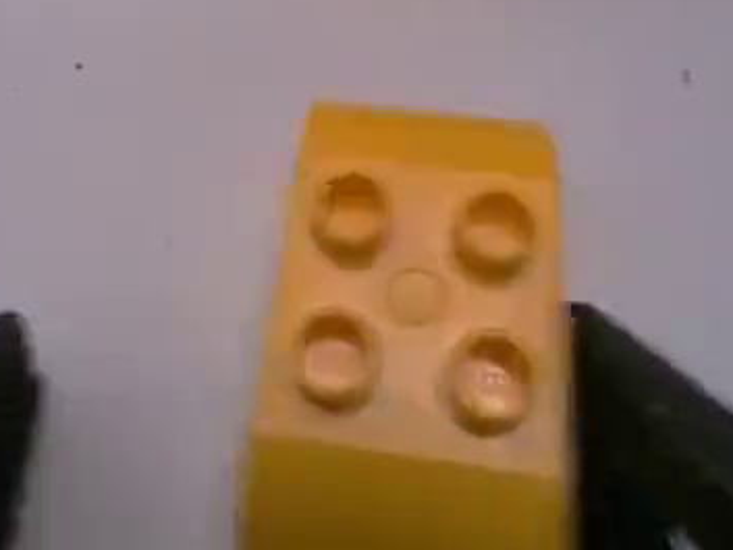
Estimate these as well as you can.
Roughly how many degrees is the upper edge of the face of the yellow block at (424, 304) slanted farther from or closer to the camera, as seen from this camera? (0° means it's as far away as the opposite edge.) farther by 18 degrees
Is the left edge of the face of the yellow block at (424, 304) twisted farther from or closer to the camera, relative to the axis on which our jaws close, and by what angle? farther by 3 degrees
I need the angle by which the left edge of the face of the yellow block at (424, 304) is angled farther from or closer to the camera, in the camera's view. closer by 5 degrees
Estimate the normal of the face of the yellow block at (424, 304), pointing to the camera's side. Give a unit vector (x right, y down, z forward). x=0.02, y=-0.34, z=-0.94
